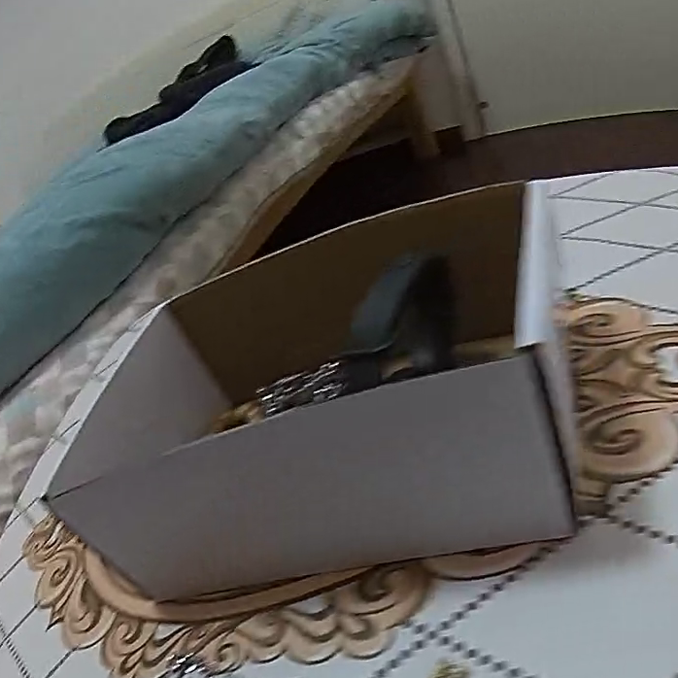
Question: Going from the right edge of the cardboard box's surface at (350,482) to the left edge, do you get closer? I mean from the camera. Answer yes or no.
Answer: No

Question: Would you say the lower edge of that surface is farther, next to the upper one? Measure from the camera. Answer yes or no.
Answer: Yes

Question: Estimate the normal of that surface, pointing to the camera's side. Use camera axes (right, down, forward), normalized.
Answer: x=-0.21, y=0.57, z=-0.79

